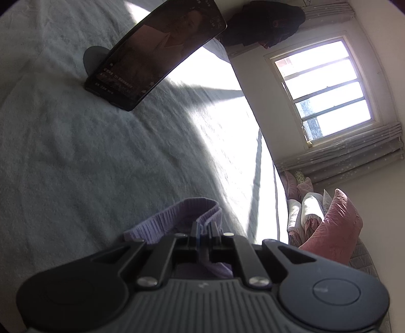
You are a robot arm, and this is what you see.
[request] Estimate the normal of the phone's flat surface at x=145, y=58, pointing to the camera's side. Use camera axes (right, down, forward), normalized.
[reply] x=0.52, y=0.73, z=-0.45
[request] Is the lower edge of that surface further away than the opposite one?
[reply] yes
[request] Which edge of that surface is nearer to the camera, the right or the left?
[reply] the left edge
